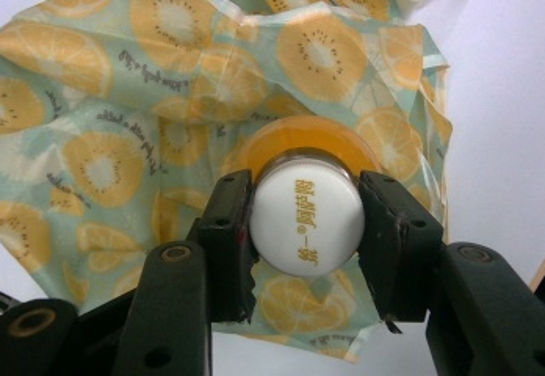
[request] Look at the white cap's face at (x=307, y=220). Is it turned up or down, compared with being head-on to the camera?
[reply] down
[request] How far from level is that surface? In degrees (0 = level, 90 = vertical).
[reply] 6 degrees
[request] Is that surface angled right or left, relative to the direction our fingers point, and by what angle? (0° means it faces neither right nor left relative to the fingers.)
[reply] 4 degrees left
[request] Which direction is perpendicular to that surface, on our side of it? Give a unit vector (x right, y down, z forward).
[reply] (-0.07, 0.20, -0.98)
